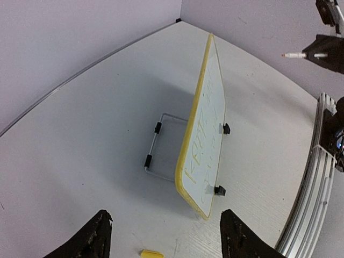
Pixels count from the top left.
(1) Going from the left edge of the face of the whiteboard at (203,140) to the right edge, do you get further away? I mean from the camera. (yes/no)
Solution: yes
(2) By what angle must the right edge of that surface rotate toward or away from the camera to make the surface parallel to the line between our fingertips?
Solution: turn it 65° toward the camera
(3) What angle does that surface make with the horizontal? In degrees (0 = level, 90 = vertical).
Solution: 66°
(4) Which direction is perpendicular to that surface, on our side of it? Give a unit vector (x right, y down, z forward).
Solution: (0.92, 0.03, -0.40)
